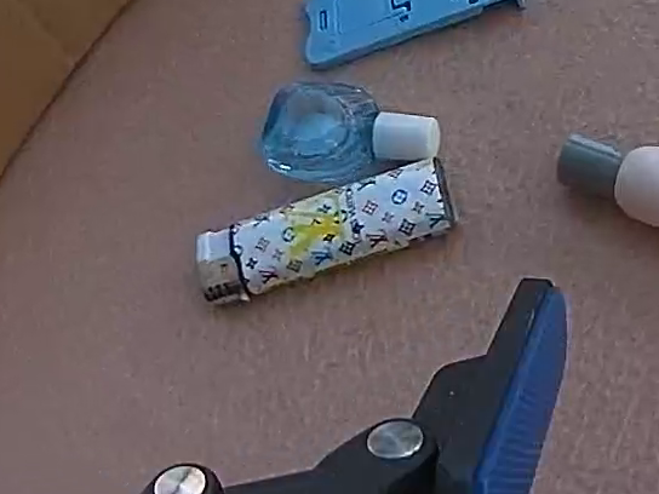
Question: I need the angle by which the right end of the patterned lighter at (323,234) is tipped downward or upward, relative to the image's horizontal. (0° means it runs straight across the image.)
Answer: up by 19 deg

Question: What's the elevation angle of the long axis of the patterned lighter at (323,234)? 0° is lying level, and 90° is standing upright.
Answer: 1 deg

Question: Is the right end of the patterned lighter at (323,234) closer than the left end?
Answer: yes

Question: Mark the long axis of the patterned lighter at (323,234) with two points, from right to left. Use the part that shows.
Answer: (450,190) and (198,278)

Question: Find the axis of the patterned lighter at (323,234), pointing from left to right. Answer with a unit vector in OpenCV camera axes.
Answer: x=0.89, y=-0.31, z=-0.33

